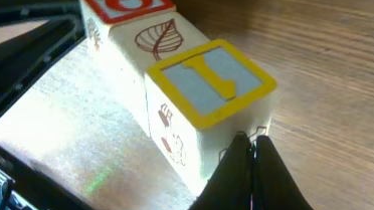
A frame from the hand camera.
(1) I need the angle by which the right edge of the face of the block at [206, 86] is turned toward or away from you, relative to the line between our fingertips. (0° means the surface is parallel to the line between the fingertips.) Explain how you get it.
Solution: Normal (right, down, forward): x=-0.06, y=-0.66, z=-0.75
Line between the fingertips: x=0.98, y=0.03, z=-0.19
Result: 4 degrees away from me.
